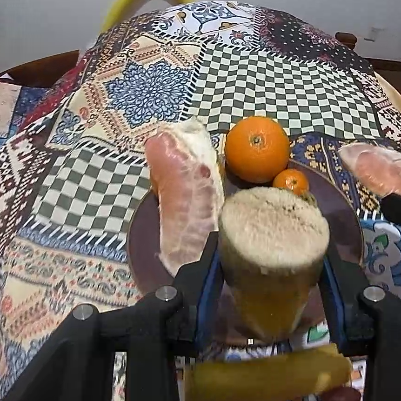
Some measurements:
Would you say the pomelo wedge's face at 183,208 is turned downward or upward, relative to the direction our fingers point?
Up.
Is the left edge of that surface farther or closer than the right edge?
Farther.
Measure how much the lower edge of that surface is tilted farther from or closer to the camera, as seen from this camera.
Farther by 2°.
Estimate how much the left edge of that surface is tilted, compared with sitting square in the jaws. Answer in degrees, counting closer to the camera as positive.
4
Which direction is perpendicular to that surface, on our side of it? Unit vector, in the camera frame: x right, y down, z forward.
(-0.16, 0.01, -0.99)
